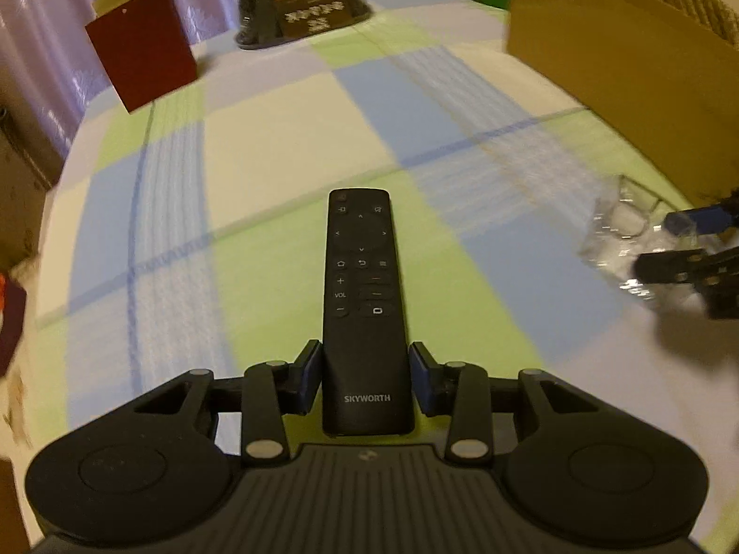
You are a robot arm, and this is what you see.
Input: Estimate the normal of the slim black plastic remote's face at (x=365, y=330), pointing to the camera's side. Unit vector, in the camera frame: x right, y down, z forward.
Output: (0.03, -0.55, -0.84)
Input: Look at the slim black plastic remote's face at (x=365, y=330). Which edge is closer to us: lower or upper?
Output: The lower edge
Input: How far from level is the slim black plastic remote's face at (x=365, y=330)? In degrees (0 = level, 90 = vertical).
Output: 7°
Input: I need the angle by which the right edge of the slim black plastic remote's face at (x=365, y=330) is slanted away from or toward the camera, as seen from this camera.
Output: 1° away from the camera
